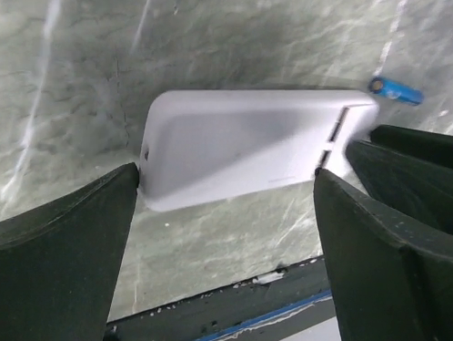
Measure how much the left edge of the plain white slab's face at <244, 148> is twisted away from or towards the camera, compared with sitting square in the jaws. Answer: 31° towards the camera
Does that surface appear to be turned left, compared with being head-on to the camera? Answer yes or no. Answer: no
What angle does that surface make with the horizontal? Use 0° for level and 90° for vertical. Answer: 7°
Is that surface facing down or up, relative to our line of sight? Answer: down
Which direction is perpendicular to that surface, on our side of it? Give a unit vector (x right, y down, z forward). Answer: x=0.48, y=0.54, z=-0.69
